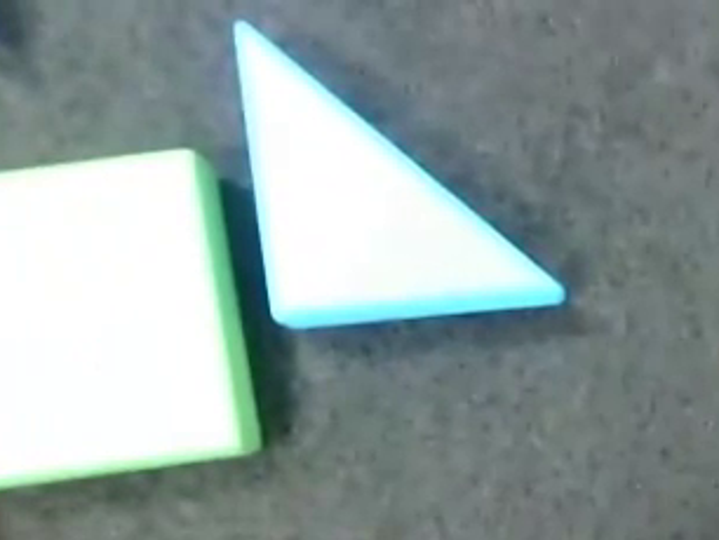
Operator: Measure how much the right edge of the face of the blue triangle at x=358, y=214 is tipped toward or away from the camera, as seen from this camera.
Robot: Toward by 11°
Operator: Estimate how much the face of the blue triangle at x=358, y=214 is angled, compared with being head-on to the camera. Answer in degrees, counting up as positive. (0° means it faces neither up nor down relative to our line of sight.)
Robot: 12
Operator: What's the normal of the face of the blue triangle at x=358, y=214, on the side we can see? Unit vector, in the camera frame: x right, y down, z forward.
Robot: (-0.20, -0.16, -0.97)
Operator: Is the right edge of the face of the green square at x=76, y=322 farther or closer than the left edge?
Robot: Closer
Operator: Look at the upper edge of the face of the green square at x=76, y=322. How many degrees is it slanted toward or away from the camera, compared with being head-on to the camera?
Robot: Away by 7°
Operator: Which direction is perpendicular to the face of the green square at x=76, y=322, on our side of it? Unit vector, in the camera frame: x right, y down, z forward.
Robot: (-0.20, -0.17, -0.96)
